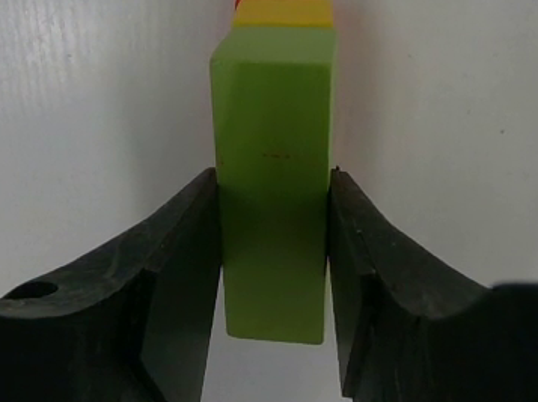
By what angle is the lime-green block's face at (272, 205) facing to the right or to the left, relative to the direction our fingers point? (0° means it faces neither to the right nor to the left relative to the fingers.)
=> left by 5 deg
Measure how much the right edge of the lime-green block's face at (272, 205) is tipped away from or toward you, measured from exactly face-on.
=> toward by 8 deg
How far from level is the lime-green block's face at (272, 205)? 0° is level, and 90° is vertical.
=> 4 deg
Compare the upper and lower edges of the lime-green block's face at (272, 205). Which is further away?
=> lower
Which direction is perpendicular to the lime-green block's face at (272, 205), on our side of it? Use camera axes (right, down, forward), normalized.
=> x=-0.12, y=0.56, z=-0.82
